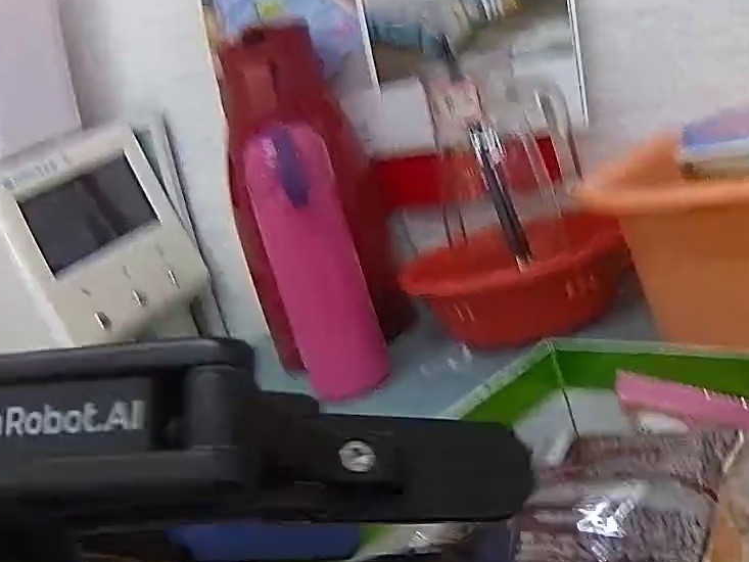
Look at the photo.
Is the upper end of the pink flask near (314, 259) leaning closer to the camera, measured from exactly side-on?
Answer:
Yes
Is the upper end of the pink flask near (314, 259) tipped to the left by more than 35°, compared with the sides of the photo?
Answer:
No
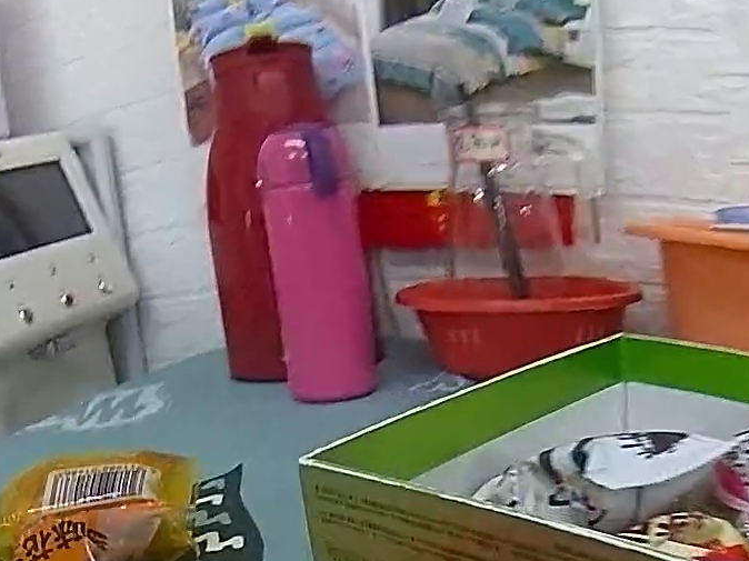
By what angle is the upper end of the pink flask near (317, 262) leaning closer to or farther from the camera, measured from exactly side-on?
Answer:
Closer by 6°
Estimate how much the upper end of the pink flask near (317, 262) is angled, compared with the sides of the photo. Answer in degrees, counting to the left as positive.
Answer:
8
